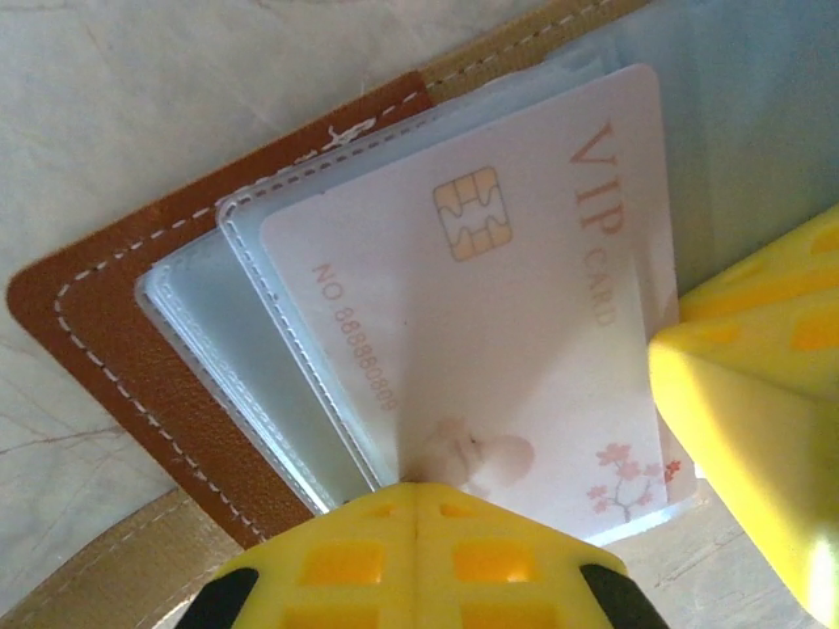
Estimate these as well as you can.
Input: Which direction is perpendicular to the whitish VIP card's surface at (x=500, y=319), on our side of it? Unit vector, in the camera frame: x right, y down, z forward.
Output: (0.18, 0.42, -0.89)
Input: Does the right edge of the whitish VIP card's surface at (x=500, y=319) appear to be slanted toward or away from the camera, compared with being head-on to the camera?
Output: Away from the camera.
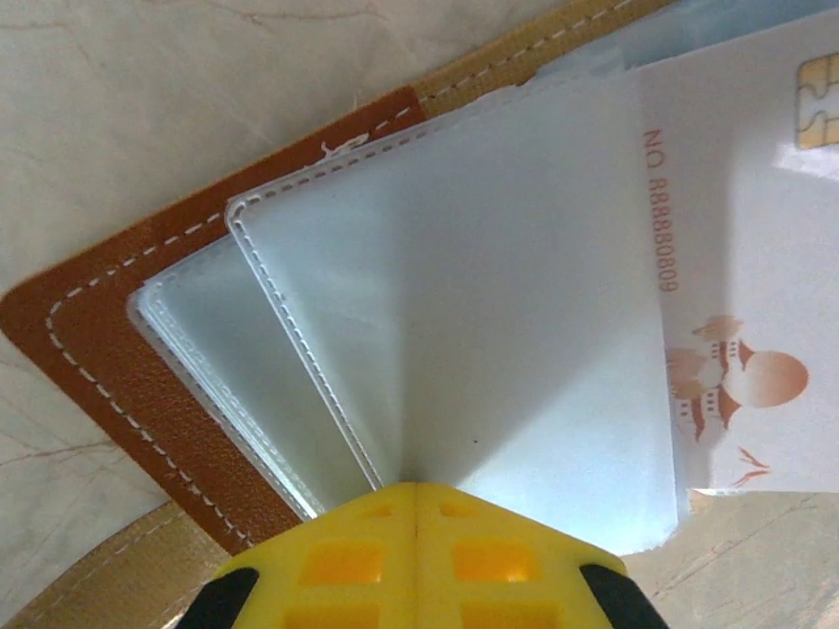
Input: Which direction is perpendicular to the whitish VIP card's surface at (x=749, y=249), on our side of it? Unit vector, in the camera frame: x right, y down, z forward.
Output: (-0.02, 0.49, -0.87)
